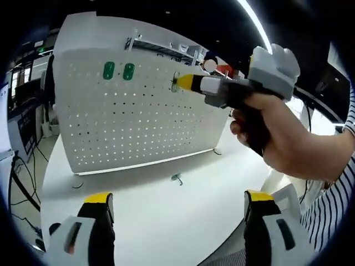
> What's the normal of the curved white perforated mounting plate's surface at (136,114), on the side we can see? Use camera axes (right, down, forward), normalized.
[0.55, 0.46, -0.70]
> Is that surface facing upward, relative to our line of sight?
No.
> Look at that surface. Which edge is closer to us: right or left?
Left.
